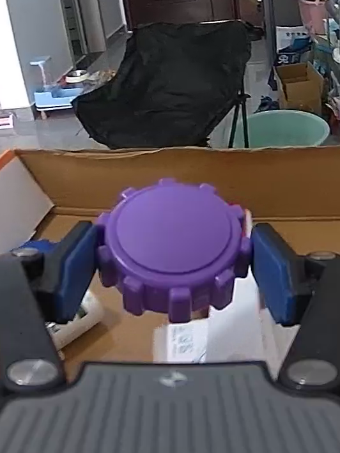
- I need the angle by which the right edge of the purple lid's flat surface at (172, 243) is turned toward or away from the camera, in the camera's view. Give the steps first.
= Normal (right, down, forward): (0.02, -0.62, -0.78)
Result: Away by 2 degrees
